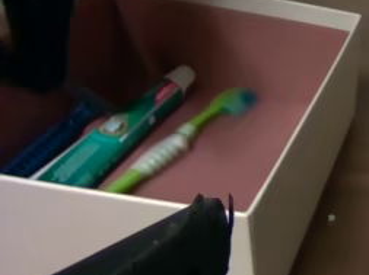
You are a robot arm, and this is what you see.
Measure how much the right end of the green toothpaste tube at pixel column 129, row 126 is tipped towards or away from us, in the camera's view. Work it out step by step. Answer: Ends: right column 193, row 72; left column 54, row 190
Axis, left to right (right, down, forward): (0.54, -0.63, 0.56)
Result: 33 deg away from us.
